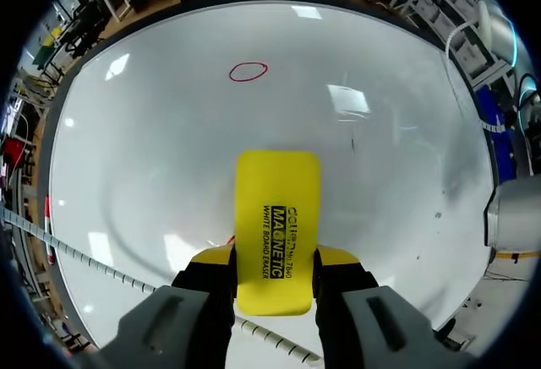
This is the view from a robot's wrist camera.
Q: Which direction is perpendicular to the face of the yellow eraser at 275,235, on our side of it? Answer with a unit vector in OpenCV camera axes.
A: (0.02, -0.11, -0.99)
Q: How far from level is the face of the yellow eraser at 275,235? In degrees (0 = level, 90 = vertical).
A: 2 degrees
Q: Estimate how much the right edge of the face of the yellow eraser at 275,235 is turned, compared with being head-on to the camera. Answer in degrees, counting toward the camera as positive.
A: -2
